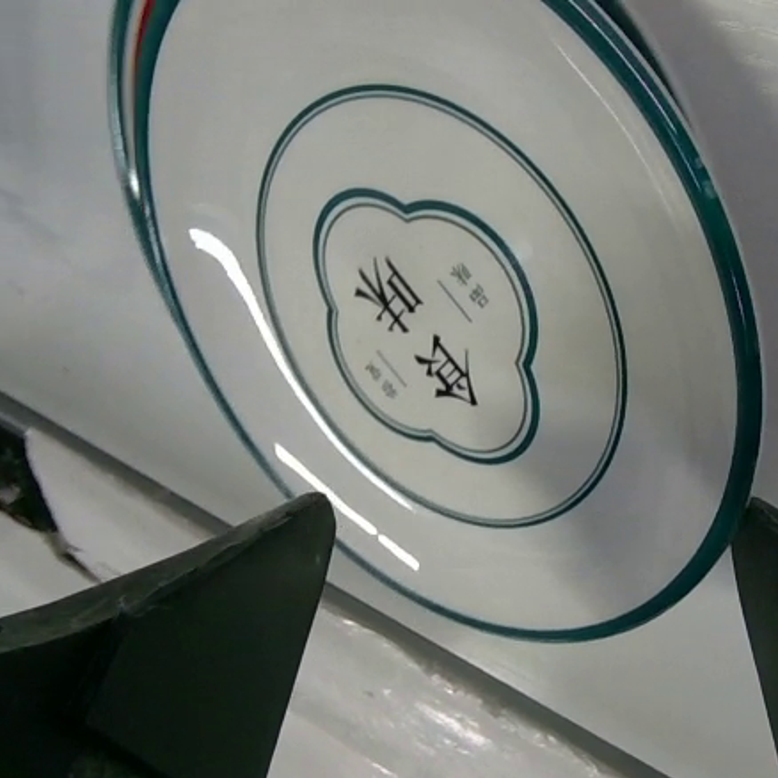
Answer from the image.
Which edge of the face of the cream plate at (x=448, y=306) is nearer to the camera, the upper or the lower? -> Upper.
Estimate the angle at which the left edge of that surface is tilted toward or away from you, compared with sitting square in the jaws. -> Away by 26 degrees.
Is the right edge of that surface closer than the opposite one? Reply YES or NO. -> YES
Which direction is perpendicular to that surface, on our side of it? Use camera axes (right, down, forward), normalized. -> [-0.60, 0.49, -0.63]
